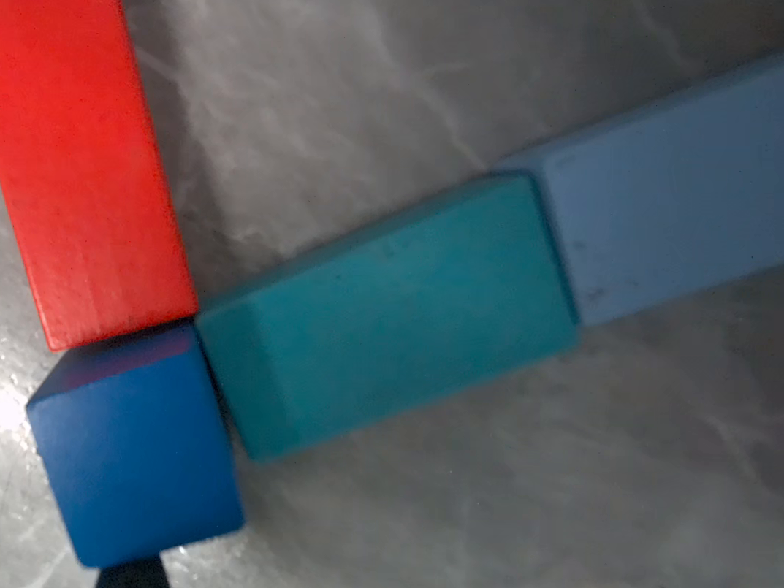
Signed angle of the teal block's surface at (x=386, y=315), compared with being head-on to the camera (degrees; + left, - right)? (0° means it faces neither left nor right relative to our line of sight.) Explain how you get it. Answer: Normal (right, down, forward): [0.40, 0.15, -0.90]
Result: -24
